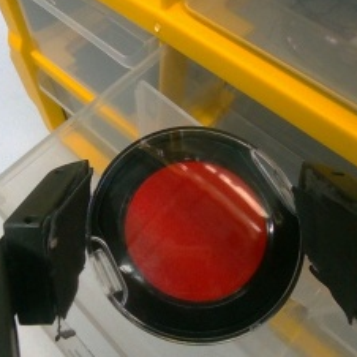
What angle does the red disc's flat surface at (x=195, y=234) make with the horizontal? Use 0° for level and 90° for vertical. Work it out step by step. Normal (right, down, forward): (0.06, -0.35, -0.94)
Up: (0.07, -0.44, -0.89)
Result: 6°
